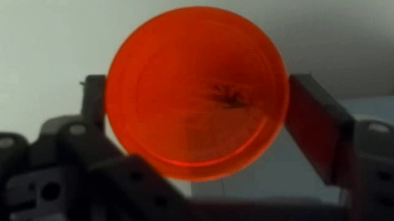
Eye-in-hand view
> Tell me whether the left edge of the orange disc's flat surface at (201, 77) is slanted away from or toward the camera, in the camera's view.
Toward.
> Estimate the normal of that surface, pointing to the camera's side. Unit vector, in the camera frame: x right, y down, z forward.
(0.13, 0.17, -0.98)
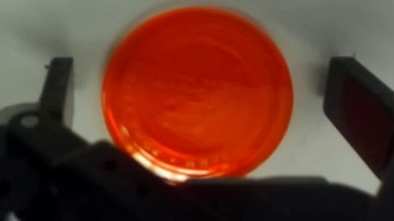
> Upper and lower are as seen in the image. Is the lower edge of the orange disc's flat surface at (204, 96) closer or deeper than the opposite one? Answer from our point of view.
Deeper.
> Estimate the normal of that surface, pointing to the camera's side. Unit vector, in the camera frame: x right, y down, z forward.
(0.15, 0.32, -0.94)
